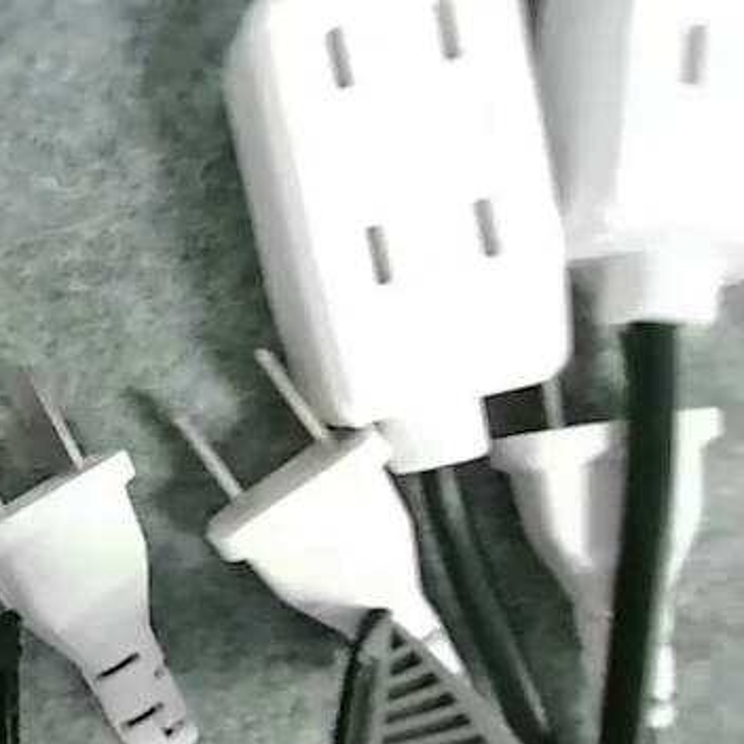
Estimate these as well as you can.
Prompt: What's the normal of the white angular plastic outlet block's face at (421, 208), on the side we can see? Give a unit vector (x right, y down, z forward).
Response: x=0.28, y=0.05, z=-0.96

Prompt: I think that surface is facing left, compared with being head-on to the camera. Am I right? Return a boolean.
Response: false

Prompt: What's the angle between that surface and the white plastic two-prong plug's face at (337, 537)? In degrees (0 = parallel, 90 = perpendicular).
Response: 10°

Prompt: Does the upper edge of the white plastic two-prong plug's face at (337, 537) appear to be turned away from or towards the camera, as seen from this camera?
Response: towards

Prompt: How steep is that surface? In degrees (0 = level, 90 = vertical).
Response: 13°

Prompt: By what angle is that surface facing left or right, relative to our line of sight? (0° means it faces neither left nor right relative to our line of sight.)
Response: right by 22°

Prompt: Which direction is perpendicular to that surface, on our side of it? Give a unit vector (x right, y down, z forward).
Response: x=0.40, y=0.16, z=-0.90

